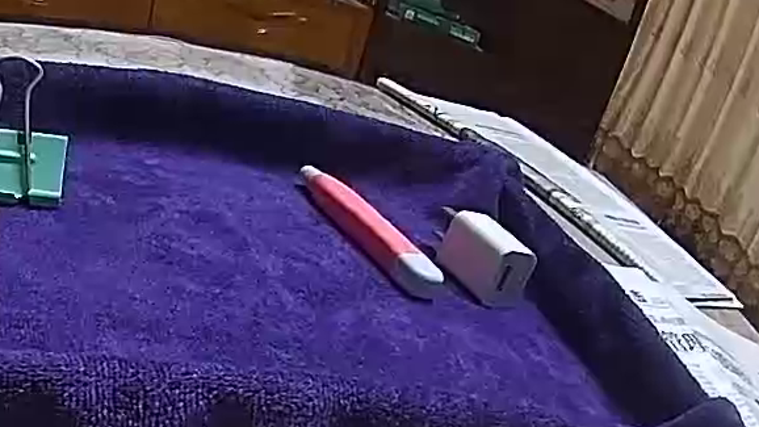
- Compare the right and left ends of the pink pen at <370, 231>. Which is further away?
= Left.
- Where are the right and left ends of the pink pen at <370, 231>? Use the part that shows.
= <437, 294> and <300, 170>
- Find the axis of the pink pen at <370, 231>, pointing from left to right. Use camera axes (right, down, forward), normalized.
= [0.56, 0.48, -0.67]
